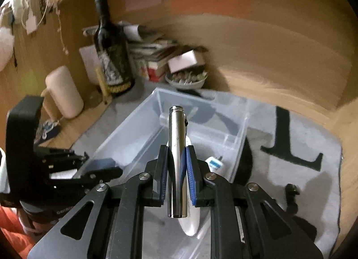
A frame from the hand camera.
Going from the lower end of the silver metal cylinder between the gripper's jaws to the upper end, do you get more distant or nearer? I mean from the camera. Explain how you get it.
Ends: upper 177,105; lower 177,217
Axis, lower to upper (right, down, forward): (0.00, -0.89, 0.47)
Result: more distant
